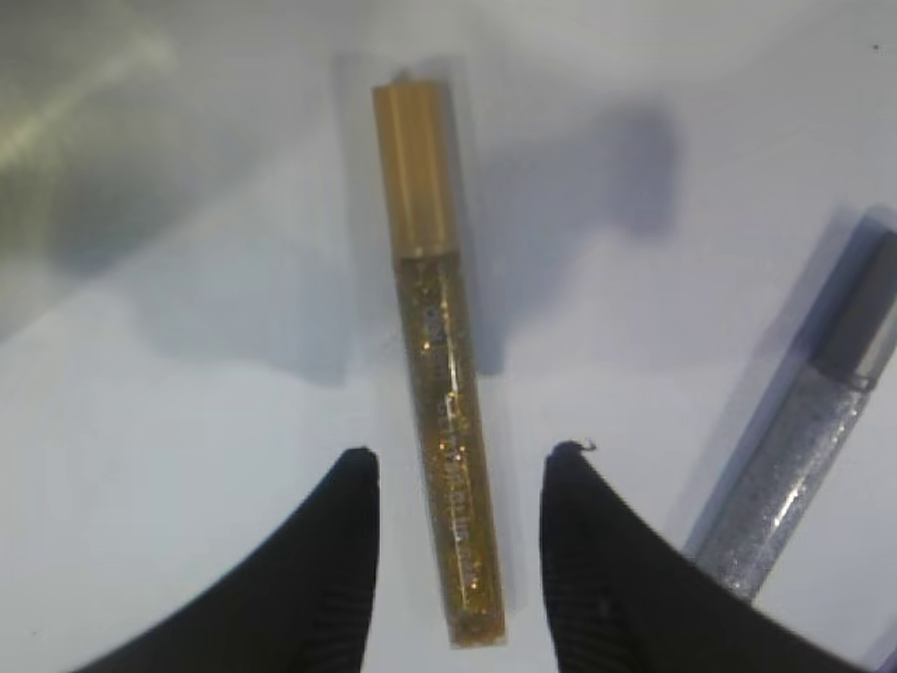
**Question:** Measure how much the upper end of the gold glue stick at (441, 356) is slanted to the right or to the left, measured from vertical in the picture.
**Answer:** 8 deg left.

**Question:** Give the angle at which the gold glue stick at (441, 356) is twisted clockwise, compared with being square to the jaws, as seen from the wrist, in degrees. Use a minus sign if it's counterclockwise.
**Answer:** -8

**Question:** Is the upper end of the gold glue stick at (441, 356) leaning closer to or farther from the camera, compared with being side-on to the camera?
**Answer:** Closer.

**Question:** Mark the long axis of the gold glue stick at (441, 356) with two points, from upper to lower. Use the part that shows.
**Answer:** (402, 82) and (482, 646)

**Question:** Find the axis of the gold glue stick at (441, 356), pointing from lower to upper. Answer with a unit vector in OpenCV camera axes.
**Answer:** [-0.13, -0.94, -0.30]

